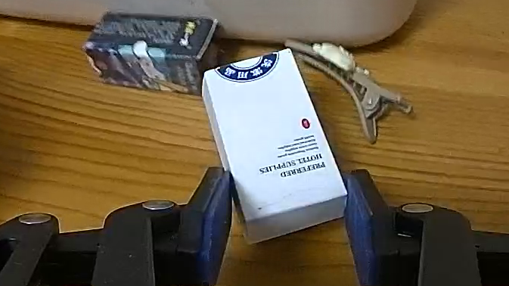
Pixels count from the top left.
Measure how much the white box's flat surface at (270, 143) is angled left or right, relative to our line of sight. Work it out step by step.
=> Normal (right, down, forward): x=-0.10, y=-0.52, z=-0.85
Result: 5 degrees left
